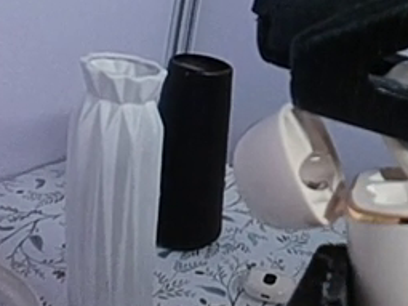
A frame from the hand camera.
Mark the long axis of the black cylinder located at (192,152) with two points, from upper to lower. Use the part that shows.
(197,55) and (191,250)
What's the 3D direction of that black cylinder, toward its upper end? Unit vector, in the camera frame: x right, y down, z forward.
[0.05, -0.94, -0.35]
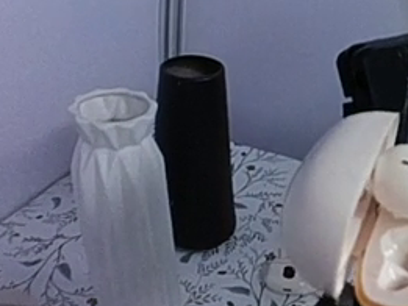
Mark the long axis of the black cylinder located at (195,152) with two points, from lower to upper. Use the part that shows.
(208,249) and (188,55)
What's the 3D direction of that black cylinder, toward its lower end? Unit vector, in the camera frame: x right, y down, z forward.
[0.07, 0.89, 0.45]
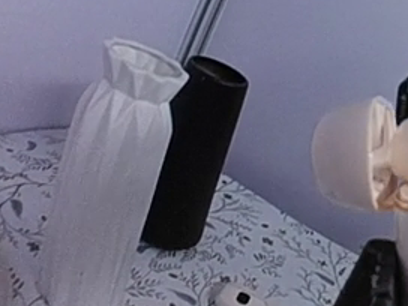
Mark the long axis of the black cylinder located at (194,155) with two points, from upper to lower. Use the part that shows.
(219,61) and (174,252)
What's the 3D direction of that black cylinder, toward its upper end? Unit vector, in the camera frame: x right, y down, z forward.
[0.24, -0.89, -0.38]
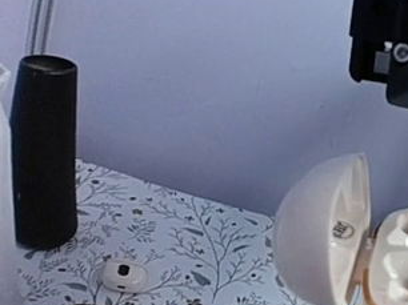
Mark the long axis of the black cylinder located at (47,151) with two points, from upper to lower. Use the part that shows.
(49,55) and (55,248)
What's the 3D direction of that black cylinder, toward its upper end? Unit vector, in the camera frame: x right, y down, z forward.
[0.08, -0.94, -0.34]
